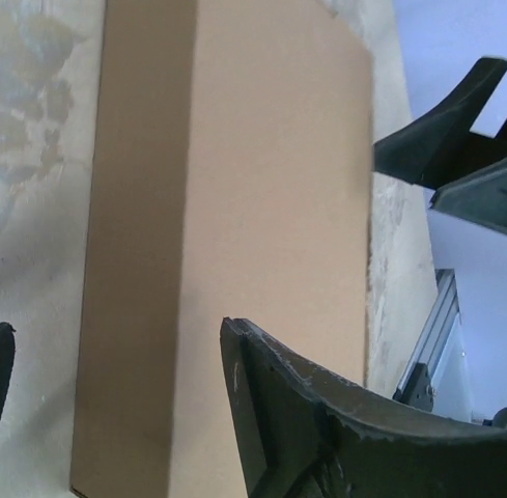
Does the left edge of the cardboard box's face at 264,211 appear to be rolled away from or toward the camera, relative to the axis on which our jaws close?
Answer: toward the camera
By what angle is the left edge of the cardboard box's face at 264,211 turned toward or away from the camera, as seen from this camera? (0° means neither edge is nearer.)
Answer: 57° toward the camera
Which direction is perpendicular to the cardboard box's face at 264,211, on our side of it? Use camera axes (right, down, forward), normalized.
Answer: x=0.83, y=-0.02, z=-0.56
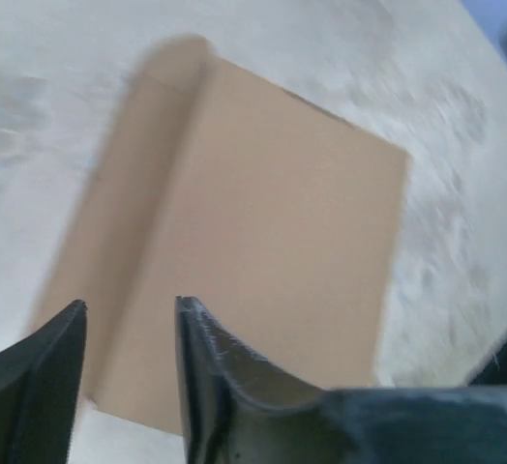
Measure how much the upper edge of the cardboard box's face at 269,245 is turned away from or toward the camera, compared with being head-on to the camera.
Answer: 12° away from the camera
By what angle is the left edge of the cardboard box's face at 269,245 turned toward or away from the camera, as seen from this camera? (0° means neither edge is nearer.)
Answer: 28° toward the camera
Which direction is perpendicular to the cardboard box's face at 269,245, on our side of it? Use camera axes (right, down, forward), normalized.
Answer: x=0.44, y=-0.21, z=-0.88
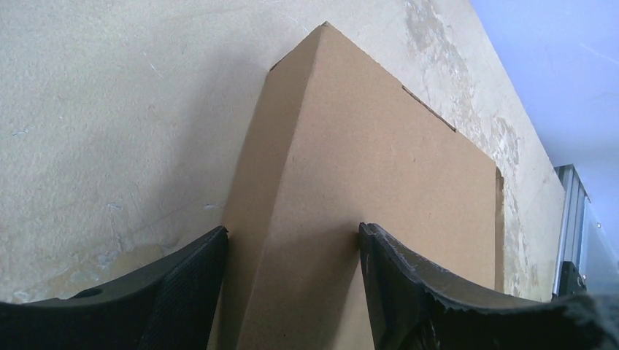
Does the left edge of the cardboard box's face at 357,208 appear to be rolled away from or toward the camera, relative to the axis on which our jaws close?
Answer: toward the camera
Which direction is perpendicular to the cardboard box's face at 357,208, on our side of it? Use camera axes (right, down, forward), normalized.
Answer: x=0.57, y=-0.15, z=-0.81
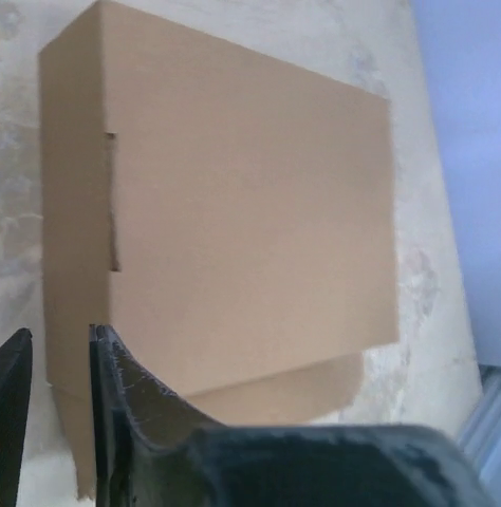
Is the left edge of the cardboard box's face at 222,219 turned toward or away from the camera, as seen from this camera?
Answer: toward the camera
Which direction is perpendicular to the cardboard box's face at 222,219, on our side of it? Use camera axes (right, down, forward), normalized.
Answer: x=0.79, y=-0.03, z=-0.61
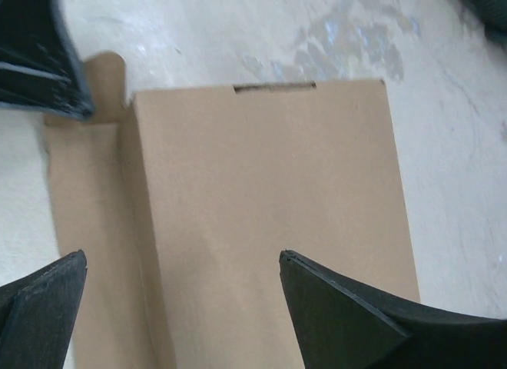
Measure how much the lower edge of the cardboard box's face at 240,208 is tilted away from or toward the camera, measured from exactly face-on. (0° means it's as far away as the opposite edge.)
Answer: 0°
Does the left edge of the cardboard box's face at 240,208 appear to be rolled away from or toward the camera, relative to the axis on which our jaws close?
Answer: toward the camera
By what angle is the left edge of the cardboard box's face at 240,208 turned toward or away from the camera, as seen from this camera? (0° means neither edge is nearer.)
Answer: 25° toward the camera
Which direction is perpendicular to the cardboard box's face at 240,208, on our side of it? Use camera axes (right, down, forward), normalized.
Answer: x=0.46, y=-0.06, z=-0.89
